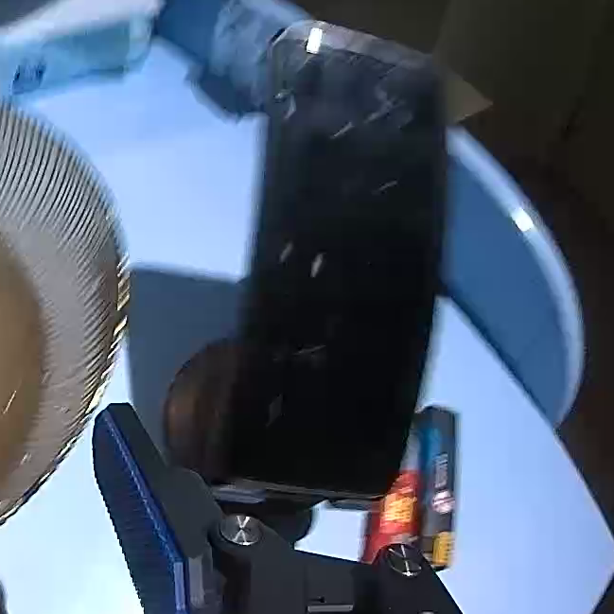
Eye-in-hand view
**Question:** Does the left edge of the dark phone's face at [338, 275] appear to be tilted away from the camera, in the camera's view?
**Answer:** no

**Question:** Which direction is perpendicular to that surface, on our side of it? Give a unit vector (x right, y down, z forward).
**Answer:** (0.34, 0.04, -0.94)

